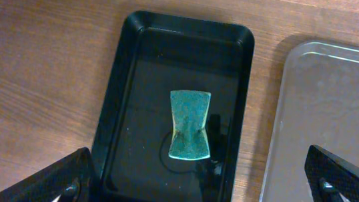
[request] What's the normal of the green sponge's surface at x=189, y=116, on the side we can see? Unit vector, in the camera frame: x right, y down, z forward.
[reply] [-0.08, -0.06, -1.00]
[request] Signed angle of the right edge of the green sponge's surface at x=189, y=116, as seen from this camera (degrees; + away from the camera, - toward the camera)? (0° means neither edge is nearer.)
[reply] -2
